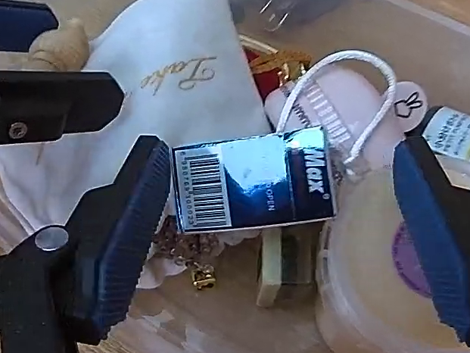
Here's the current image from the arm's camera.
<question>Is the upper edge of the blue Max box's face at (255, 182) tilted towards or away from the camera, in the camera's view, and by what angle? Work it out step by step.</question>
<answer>Normal (right, down, forward): (-0.24, -0.02, -0.97)
Result: 0°</answer>
